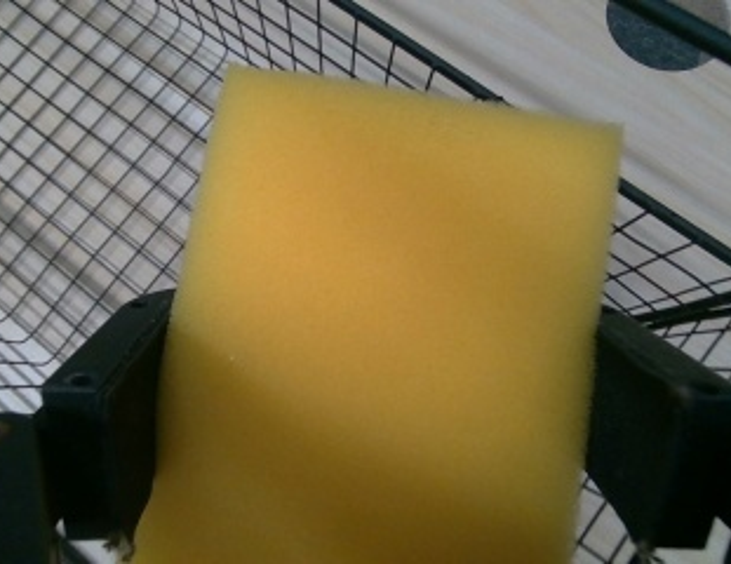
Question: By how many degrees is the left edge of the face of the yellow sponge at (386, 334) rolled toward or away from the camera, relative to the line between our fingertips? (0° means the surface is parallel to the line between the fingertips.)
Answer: 1 degree away from the camera

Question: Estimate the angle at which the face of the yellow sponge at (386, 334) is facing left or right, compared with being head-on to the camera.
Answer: 7 degrees right

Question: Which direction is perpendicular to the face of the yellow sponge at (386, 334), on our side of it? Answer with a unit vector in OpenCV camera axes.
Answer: x=0.09, y=-0.06, z=-0.99

